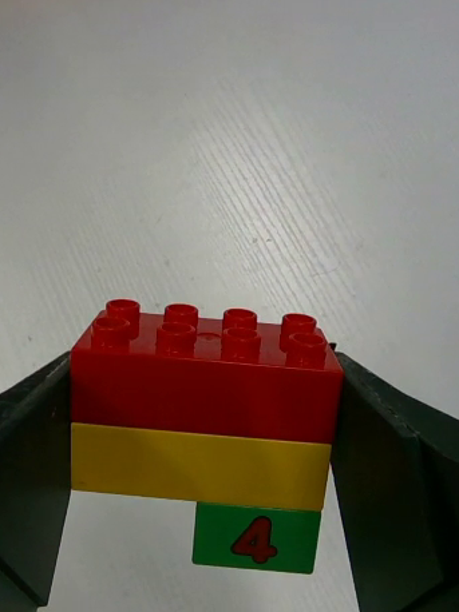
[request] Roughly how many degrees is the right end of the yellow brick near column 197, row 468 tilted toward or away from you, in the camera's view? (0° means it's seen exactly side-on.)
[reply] Toward by 4°
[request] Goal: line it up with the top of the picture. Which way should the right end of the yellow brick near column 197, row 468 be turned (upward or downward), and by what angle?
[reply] Turn it up by 6°
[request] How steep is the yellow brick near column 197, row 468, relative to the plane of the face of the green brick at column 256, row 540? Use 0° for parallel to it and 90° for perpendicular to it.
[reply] 1°
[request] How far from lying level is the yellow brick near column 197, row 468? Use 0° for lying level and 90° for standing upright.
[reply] 3°
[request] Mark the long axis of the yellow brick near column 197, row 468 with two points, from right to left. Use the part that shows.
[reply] column 329, row 482 and column 67, row 453
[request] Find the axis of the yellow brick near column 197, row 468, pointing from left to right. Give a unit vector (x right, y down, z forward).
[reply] (1.00, 0.08, -0.03)
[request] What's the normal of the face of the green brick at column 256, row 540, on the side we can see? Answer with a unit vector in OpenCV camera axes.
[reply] (-0.02, 0.25, -0.97)
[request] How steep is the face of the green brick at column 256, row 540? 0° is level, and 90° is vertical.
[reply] 28°
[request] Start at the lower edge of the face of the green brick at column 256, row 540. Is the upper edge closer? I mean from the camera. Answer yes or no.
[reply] Yes
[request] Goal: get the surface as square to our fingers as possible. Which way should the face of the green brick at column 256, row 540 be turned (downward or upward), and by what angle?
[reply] Turn it down by 36°
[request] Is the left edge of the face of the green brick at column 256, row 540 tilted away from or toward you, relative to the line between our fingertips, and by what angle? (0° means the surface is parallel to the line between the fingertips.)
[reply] Away by 3°
